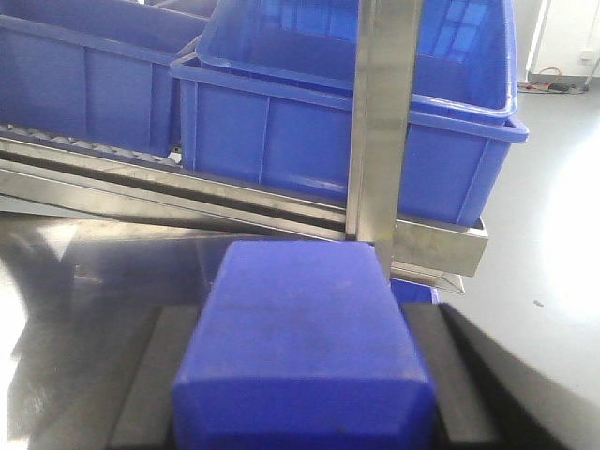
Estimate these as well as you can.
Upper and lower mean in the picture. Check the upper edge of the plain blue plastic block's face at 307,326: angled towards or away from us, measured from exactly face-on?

away from us

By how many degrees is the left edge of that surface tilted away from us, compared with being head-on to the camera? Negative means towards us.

0

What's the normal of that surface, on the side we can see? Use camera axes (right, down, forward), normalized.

x=-0.01, y=-0.92, z=-0.40

